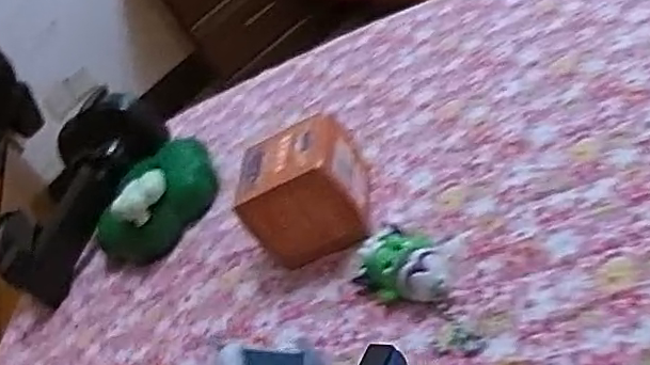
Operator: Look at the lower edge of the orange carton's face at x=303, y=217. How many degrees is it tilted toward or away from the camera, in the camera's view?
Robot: 39 degrees away from the camera
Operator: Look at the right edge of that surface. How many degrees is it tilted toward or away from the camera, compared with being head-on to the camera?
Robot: 5 degrees toward the camera
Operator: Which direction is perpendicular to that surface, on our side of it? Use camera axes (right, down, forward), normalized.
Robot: (-0.05, 0.59, -0.81)
